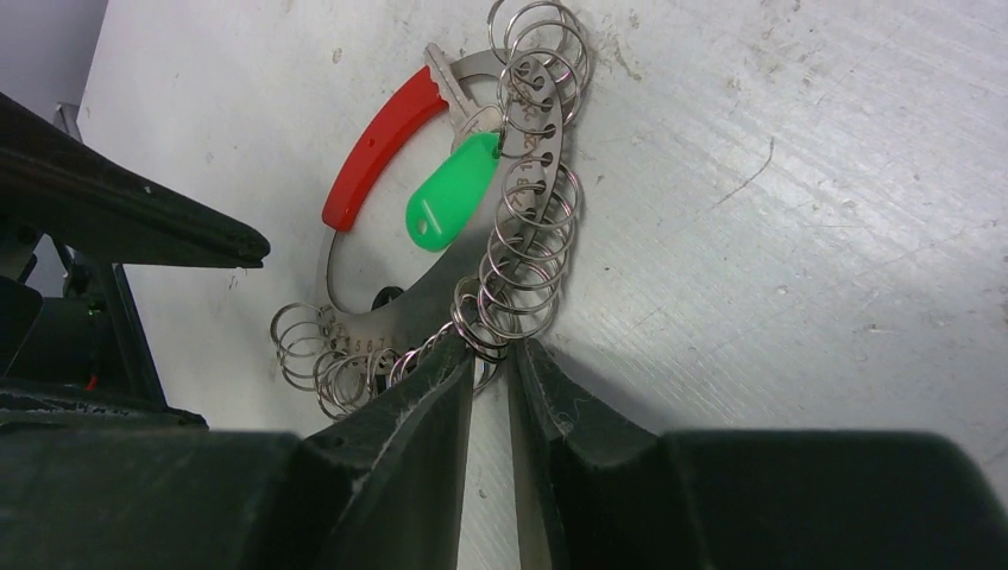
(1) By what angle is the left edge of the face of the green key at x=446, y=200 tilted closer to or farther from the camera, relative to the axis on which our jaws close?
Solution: 36 degrees farther from the camera.
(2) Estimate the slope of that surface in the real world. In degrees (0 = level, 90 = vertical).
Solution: 8 degrees.
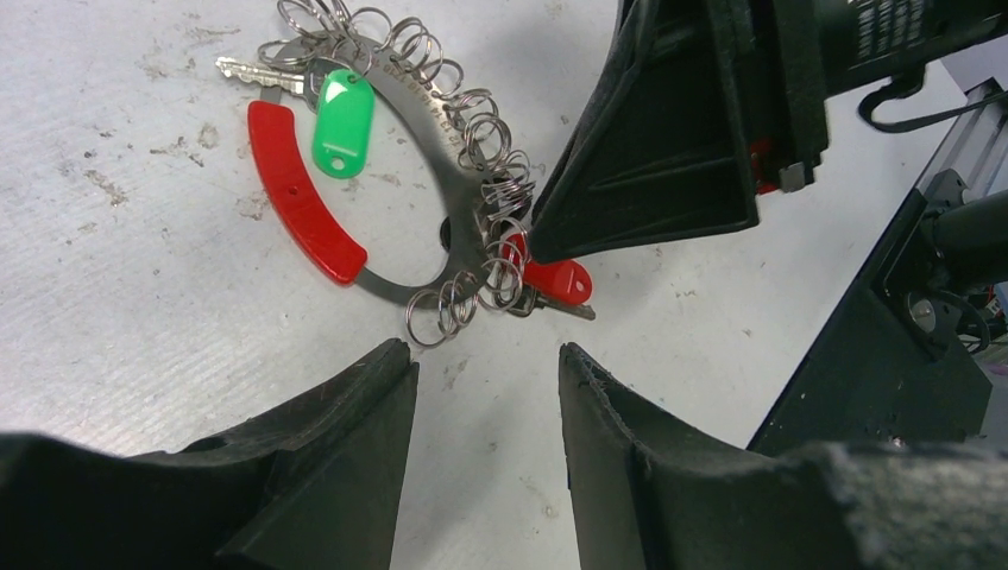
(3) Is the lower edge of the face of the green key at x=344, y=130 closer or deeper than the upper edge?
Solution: Closer.
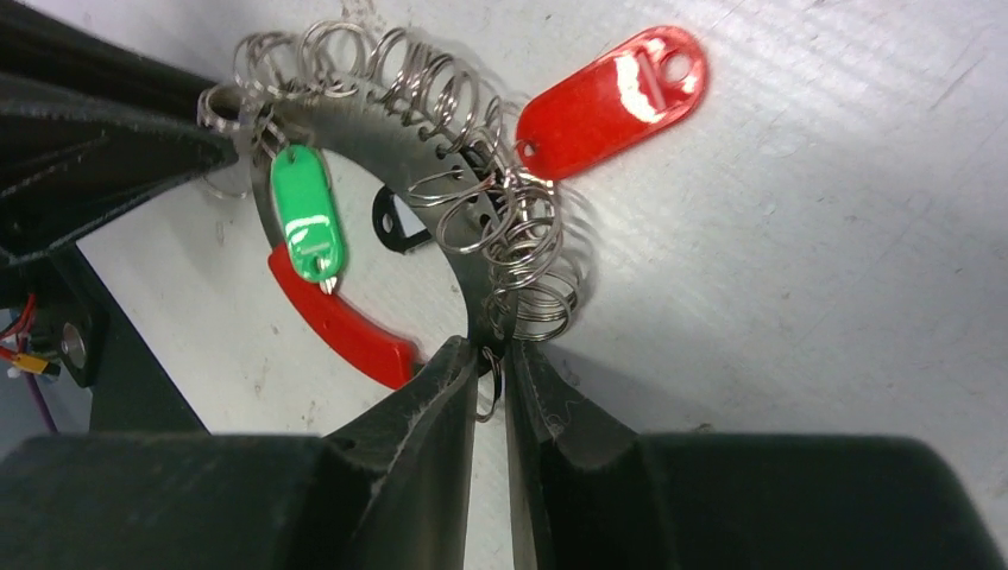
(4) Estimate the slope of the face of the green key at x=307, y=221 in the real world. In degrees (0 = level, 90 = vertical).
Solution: 18 degrees.
